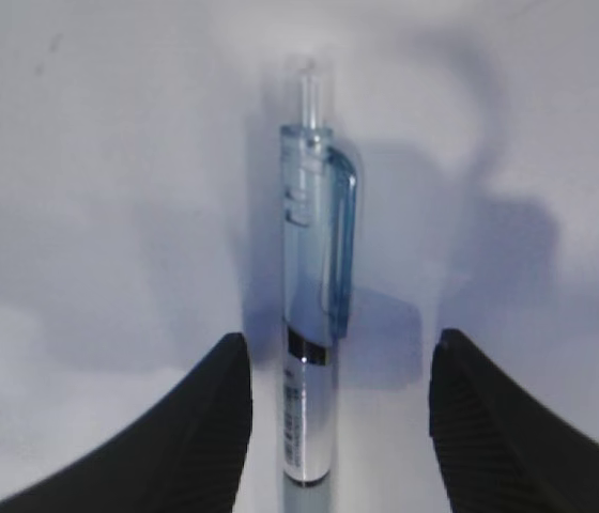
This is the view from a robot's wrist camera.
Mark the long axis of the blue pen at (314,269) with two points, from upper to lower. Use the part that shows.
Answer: (315,63) and (312,486)
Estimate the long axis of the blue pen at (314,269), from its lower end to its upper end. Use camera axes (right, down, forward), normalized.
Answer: (0.00, -0.96, -0.28)
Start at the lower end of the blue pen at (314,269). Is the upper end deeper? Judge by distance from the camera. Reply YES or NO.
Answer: NO
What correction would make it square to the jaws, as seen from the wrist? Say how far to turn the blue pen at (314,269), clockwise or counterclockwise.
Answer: Turn it 1 degree counterclockwise
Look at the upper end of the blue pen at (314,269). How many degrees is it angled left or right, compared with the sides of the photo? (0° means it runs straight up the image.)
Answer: 0 degrees
